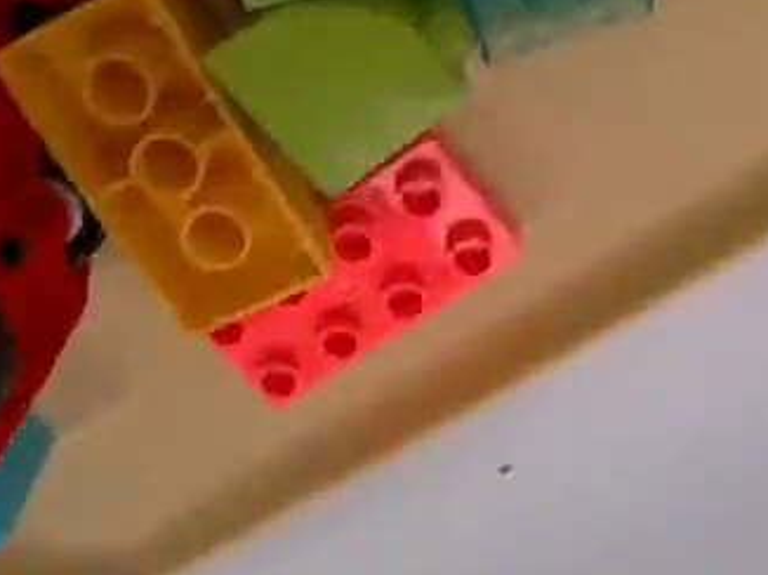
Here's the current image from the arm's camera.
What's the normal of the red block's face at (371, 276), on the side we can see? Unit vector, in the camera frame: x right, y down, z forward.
x=0.00, y=0.52, z=-0.86
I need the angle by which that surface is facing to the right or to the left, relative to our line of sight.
1 degree left.
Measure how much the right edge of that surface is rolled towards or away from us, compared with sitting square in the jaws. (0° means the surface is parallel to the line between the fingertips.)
2 degrees towards.
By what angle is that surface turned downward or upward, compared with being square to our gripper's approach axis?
9 degrees up.
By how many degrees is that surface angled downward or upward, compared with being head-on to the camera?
31 degrees down.
